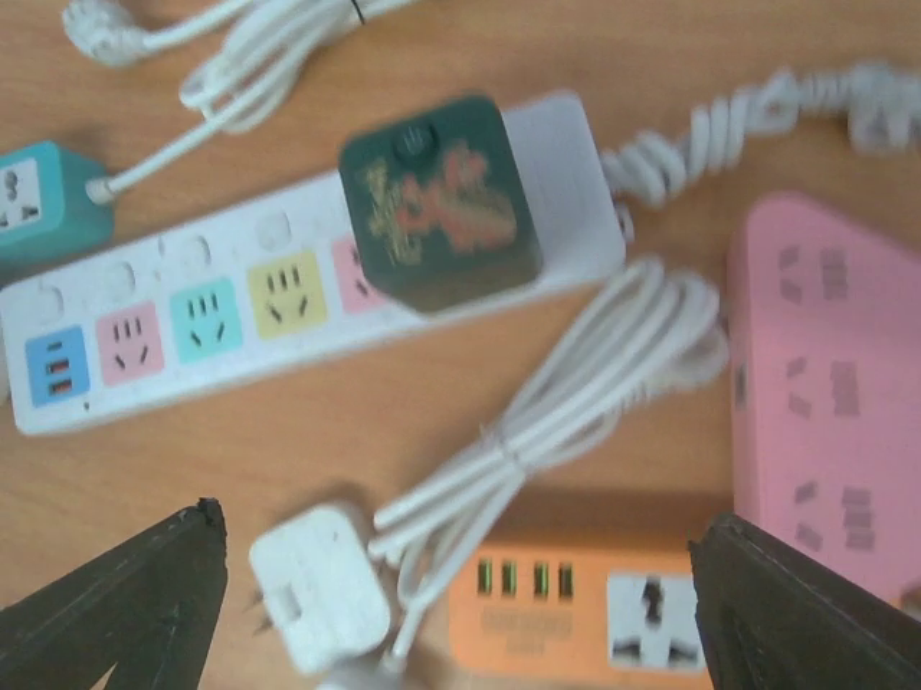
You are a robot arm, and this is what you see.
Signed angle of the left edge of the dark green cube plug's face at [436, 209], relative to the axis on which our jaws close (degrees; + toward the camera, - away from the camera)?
-12
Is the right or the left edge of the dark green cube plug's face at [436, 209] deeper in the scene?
Left
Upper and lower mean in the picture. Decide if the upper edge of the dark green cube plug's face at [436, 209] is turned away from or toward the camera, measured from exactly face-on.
Away
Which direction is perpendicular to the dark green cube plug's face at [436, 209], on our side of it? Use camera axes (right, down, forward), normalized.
[-0.21, -0.09, -0.97]
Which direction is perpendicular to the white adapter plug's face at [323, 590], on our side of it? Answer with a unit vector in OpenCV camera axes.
[-0.23, -0.08, -0.97]
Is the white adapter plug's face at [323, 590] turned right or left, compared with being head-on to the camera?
Left
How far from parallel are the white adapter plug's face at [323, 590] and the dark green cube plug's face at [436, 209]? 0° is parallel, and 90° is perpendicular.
1°
